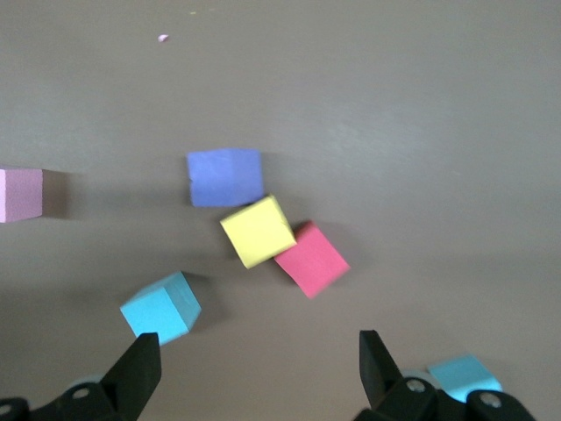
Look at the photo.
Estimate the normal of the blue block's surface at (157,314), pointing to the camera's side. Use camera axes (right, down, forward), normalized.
[0.00, 0.09, -1.00]
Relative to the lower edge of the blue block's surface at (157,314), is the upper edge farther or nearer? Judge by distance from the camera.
nearer
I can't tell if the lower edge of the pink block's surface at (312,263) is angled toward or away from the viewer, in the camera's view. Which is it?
away
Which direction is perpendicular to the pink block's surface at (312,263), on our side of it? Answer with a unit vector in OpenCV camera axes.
[-0.03, 0.10, -0.99]
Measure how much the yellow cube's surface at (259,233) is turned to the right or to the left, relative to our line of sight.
3 deg left
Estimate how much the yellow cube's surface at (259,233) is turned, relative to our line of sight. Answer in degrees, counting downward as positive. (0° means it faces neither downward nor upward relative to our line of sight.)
11
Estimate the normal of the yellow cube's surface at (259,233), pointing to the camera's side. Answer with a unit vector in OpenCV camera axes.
[0.00, 0.13, -0.99]
